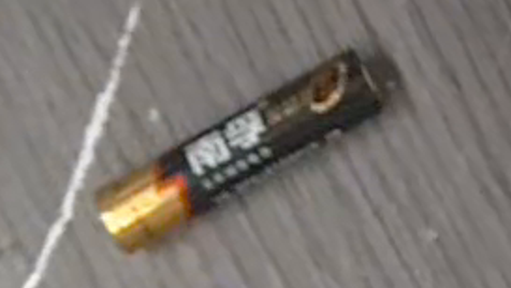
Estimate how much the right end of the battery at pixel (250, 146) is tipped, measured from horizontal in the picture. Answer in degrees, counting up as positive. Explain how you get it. Ends: right (387, 65); left (106, 230)
Result: 30
